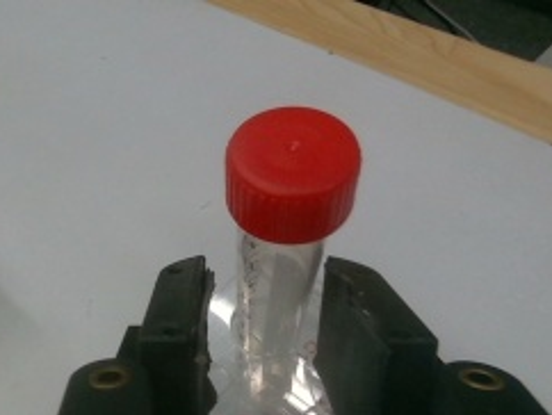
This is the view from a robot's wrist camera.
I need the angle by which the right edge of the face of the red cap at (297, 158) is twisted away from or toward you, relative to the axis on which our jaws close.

toward me by 5 degrees

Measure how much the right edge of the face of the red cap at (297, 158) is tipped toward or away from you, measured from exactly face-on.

away from me by 4 degrees

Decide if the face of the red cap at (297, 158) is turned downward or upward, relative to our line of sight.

upward

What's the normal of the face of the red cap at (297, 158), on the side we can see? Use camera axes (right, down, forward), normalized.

[0.02, -0.61, -0.80]

